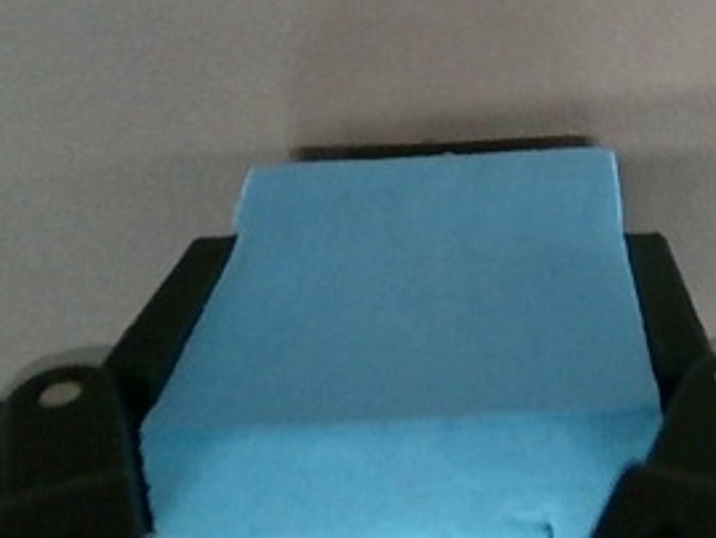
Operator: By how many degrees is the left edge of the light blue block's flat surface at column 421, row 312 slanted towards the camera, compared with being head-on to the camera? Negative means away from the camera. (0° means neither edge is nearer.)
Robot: -6
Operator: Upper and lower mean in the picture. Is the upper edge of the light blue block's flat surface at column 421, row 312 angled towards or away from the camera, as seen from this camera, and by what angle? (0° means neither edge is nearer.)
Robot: 52 degrees away from the camera
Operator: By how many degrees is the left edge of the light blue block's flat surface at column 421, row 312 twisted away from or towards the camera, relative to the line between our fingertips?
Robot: 1 degree away from the camera
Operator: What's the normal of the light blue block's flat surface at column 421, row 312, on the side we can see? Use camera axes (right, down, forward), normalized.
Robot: x=-0.09, y=-0.81, z=-0.57
